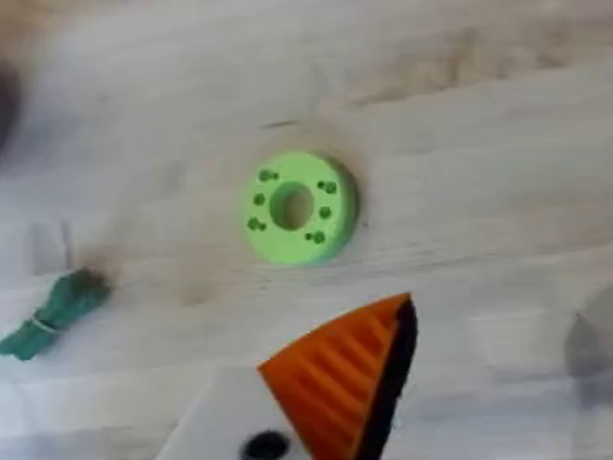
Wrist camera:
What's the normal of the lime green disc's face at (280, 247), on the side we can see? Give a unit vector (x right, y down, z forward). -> x=-0.54, y=-0.15, z=-0.83
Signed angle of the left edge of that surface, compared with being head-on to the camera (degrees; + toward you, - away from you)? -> -35
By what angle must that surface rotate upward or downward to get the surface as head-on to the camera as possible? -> turn it 9° down
